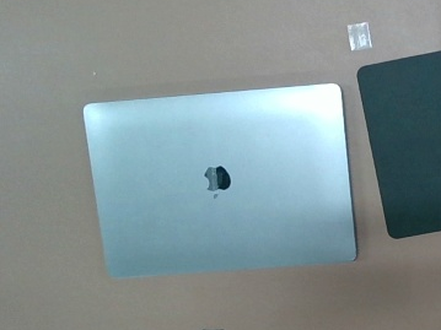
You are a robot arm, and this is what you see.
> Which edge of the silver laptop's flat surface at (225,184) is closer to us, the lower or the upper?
upper
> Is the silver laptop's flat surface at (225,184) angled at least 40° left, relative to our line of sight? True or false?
false
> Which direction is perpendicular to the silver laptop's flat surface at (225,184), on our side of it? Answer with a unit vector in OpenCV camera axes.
x=-0.36, y=0.11, z=-0.93
